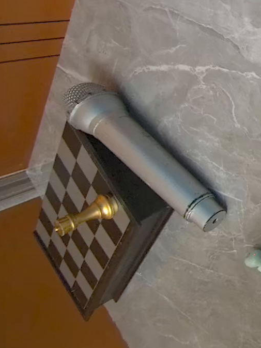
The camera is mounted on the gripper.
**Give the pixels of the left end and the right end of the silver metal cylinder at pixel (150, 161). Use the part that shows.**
(69, 88) and (219, 223)

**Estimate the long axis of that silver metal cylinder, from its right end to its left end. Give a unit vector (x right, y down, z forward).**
x=-0.55, y=-0.62, z=0.57

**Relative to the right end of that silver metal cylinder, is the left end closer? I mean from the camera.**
no

